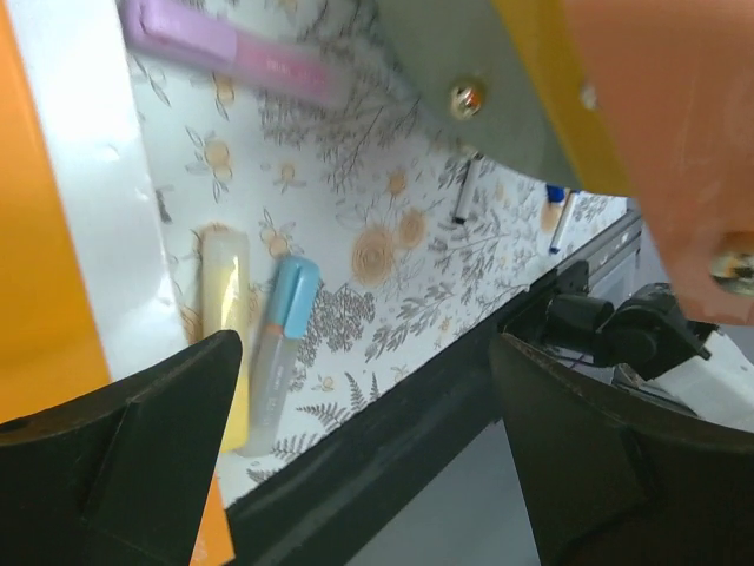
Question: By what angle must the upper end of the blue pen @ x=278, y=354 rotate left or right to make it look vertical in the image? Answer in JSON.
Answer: {"turn": "left", "degrees": 14}

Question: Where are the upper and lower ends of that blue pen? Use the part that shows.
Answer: x=303, y=258 and x=252, y=457

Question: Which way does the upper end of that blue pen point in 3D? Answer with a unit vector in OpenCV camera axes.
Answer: [0.25, -0.97, 0.02]

